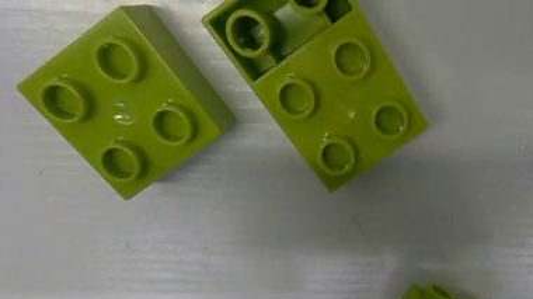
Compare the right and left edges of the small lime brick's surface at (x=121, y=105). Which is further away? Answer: The left edge
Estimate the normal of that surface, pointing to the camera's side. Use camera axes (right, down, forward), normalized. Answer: x=-0.08, y=0.20, z=-0.98
